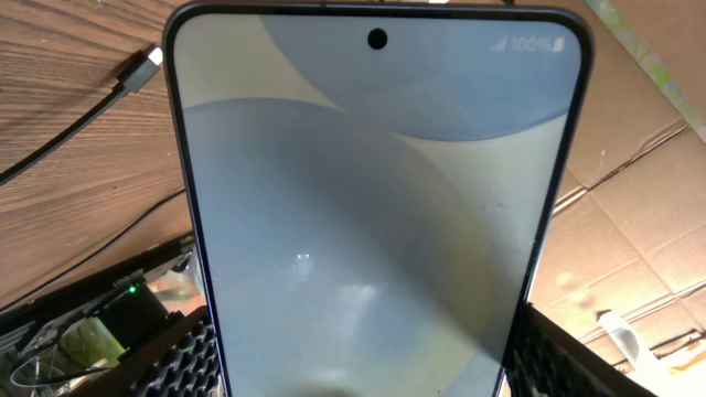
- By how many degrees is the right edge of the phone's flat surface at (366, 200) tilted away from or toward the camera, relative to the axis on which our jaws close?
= toward the camera by 1°
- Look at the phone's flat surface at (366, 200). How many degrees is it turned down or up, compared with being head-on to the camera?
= down by 24°
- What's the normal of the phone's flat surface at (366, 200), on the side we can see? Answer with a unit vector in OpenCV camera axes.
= x=-0.03, y=0.41, z=-0.91
